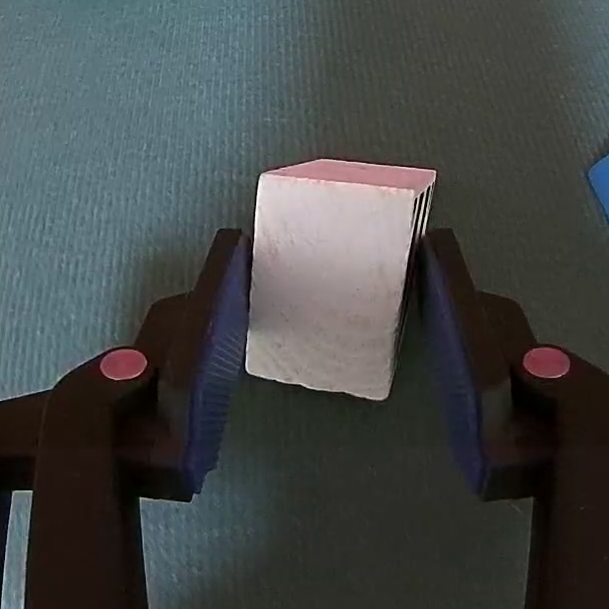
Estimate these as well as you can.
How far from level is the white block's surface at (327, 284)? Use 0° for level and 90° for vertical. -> 39°
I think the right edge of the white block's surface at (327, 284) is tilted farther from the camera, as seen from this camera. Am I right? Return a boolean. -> False
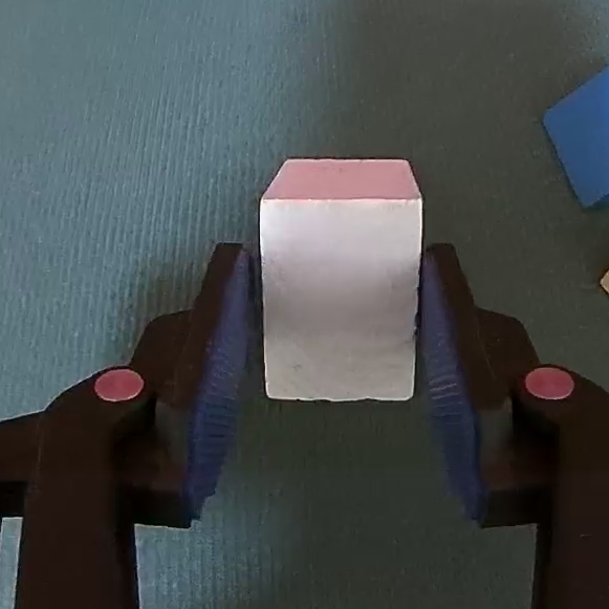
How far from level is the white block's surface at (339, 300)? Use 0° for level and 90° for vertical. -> 42°
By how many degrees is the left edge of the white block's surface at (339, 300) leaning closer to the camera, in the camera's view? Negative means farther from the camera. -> -3
